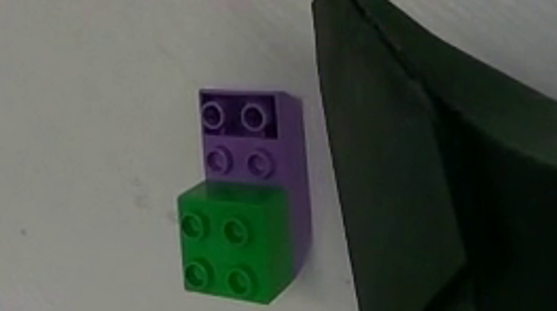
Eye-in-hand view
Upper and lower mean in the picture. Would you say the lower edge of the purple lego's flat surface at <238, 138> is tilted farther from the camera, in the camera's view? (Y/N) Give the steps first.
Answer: Normal (right, down, forward): x=-0.41, y=0.20, z=-0.89
Result: Y
